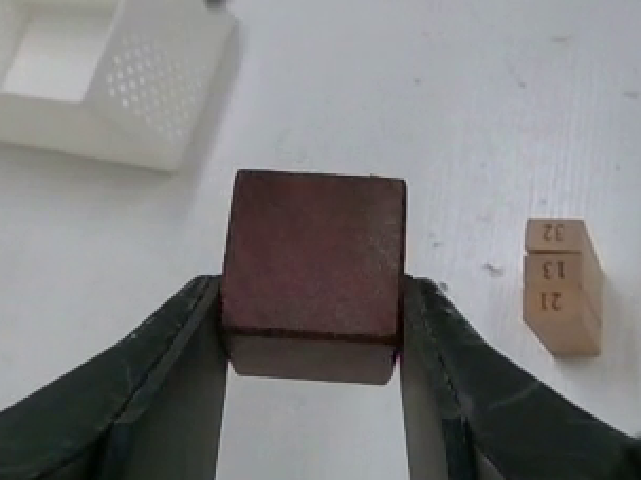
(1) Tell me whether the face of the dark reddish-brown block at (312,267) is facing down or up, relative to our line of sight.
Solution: Up
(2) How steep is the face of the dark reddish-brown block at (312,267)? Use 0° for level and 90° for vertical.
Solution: 23 degrees
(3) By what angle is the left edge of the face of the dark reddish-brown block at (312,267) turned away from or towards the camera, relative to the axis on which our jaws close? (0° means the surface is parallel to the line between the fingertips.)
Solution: 1 degree towards the camera
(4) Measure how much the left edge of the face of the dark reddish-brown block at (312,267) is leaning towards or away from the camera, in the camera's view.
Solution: 1 degree away from the camera
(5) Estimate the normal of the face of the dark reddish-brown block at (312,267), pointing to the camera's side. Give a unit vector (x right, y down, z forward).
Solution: (-0.01, -0.30, -0.95)
